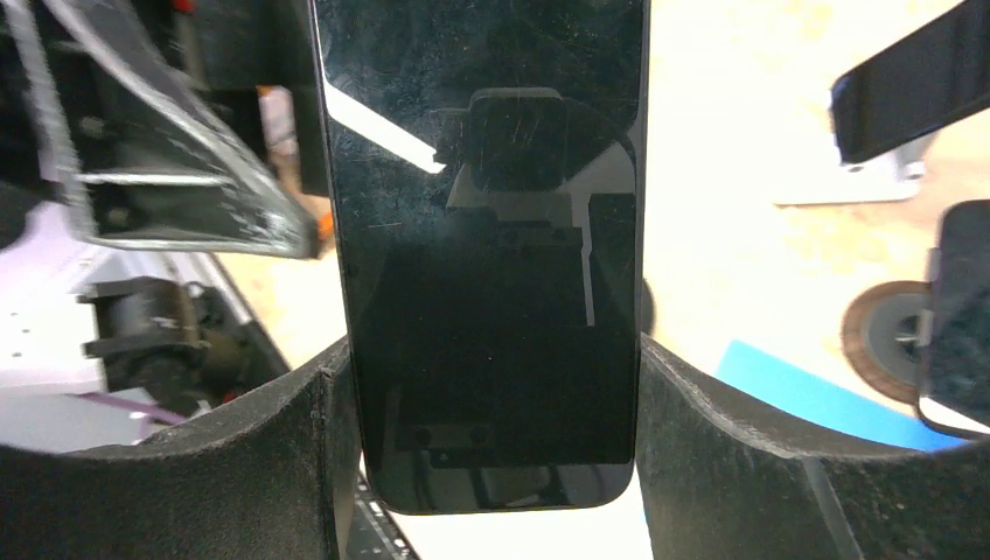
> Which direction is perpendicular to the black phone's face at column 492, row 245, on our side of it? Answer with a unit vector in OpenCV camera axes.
[0.01, 0.24, -0.97]
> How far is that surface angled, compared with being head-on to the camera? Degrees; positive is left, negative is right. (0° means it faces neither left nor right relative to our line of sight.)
0
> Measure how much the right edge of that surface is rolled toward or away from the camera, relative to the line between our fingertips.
2° away
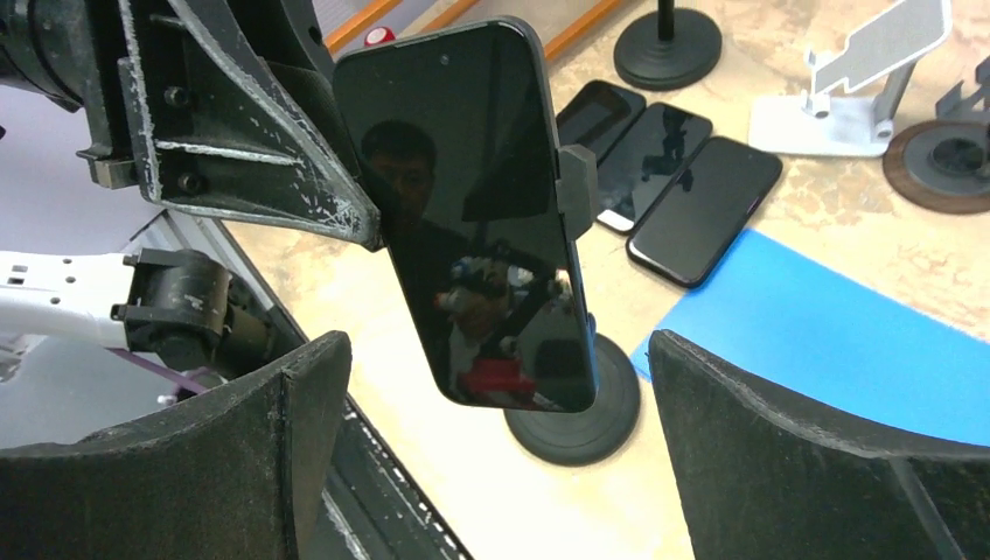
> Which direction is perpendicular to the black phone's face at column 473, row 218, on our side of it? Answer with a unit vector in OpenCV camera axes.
[-0.28, 0.47, -0.84]
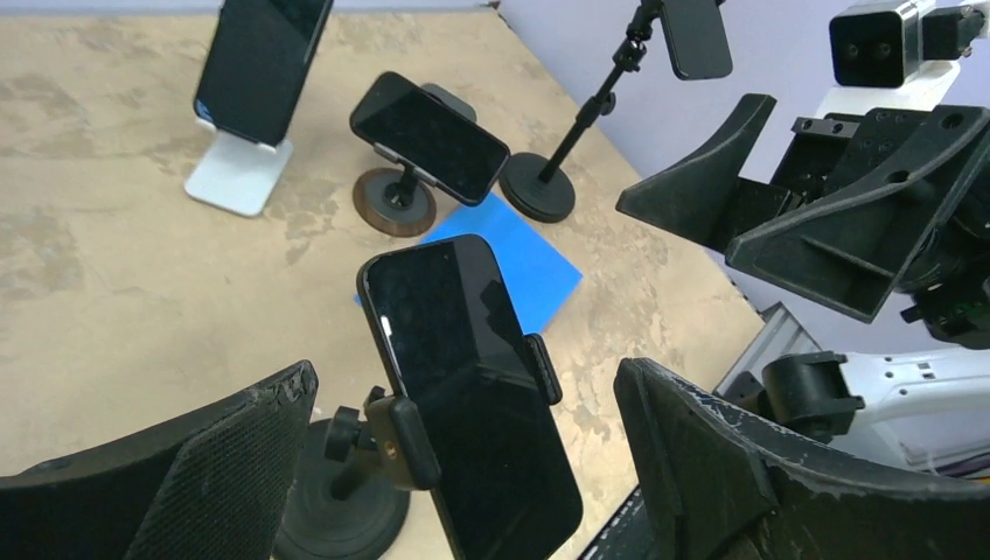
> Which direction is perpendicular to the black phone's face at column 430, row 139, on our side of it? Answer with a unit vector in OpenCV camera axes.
[0.23, -0.14, -0.96]
